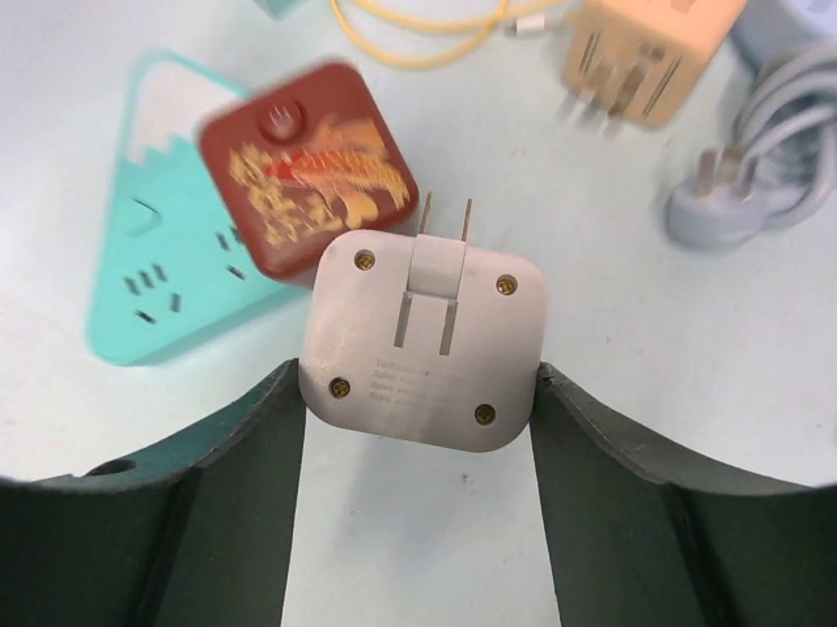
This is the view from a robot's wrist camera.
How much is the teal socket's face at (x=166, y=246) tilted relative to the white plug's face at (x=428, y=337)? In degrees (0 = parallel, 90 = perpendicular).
6 degrees
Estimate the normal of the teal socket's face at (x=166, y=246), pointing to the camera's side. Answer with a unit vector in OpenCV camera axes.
(-0.01, -0.05, -1.00)
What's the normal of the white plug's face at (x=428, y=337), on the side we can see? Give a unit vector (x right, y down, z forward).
(-0.03, -0.15, -0.99)
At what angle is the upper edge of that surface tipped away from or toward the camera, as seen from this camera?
away from the camera by 6 degrees
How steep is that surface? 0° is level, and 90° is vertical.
5 degrees
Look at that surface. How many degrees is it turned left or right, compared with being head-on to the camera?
0 degrees
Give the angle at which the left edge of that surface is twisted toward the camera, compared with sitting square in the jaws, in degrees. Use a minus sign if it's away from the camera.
0
